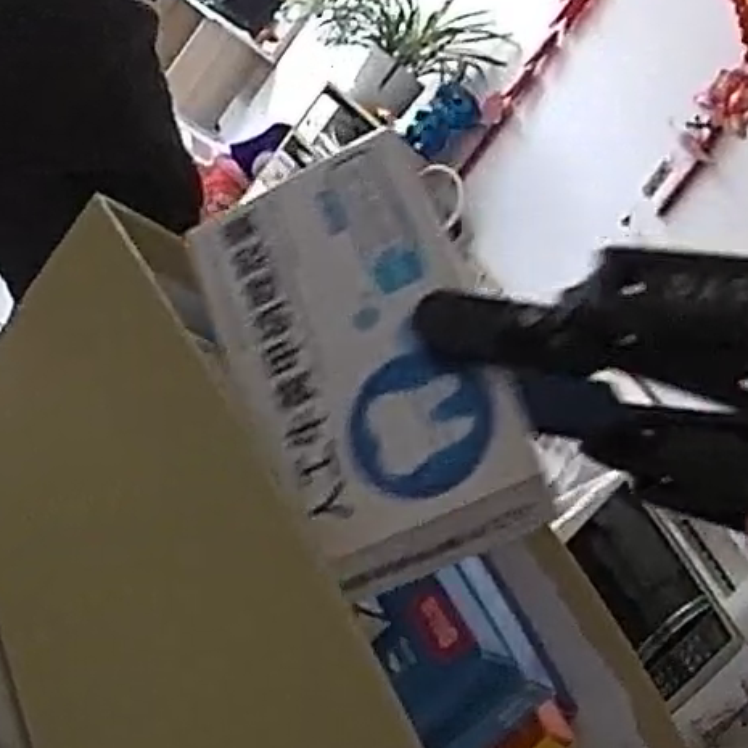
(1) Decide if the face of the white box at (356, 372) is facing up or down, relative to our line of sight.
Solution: up
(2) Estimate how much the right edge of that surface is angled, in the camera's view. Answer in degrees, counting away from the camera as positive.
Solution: -19
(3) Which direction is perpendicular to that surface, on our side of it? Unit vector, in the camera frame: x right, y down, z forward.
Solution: x=-0.27, y=-0.47, z=-0.84
